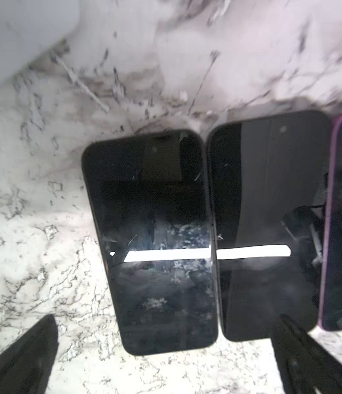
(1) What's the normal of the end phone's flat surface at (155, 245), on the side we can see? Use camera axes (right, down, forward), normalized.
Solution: x=0.05, y=0.28, z=-0.96
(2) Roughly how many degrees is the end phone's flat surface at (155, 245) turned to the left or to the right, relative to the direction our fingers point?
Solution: 0°
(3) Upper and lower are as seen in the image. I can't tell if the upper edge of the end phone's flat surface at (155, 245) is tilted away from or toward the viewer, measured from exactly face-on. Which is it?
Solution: toward
